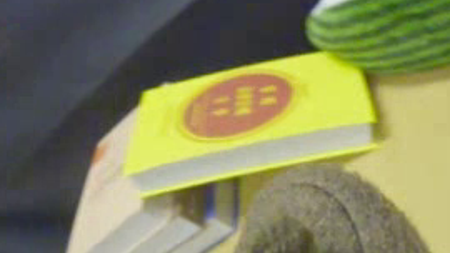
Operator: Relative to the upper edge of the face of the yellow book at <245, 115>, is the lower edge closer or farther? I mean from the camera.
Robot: closer
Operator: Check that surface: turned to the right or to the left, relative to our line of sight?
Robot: left
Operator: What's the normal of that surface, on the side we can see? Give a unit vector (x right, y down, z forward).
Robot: [-0.29, -0.78, -0.55]
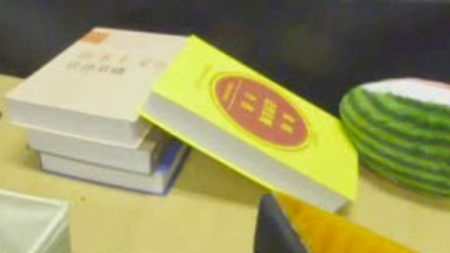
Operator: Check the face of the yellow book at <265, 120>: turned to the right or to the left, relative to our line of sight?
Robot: right
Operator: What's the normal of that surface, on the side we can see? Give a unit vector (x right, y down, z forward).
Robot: [0.54, -0.65, -0.53]
